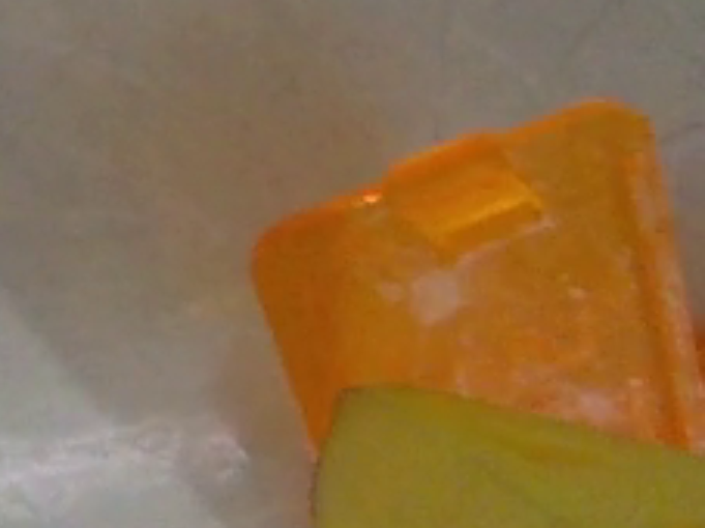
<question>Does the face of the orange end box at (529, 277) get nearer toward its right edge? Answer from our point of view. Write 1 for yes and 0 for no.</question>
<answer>0</answer>
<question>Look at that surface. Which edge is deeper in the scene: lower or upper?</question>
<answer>The lower edge</answer>
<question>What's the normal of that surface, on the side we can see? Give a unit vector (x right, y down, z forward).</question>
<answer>(0.41, 0.34, -0.84)</answer>
